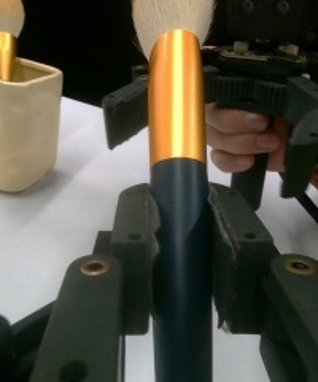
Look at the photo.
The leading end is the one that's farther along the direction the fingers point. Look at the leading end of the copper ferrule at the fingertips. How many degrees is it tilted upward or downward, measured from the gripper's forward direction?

55° up

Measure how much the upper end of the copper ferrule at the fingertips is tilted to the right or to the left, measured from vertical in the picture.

3° left

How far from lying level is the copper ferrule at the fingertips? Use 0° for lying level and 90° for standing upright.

40°

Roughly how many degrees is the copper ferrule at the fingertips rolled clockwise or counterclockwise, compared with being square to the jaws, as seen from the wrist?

1° CCW

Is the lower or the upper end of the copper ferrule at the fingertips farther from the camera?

upper

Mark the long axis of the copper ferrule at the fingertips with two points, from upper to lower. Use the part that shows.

column 173, row 29 and column 179, row 164

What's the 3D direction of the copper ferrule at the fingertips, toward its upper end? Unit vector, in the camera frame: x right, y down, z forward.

x=-0.02, y=-0.95, z=0.30

